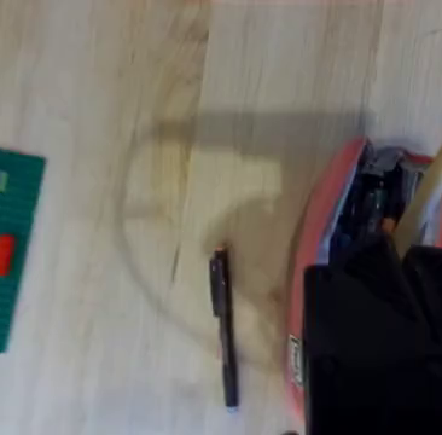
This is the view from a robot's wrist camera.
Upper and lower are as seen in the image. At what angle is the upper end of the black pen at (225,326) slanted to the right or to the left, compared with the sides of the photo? 6° left
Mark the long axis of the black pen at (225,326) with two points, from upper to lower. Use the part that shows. (216,247) and (234,411)
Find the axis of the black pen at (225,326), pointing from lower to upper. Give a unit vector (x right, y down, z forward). x=-0.11, y=-0.99, z=-0.02
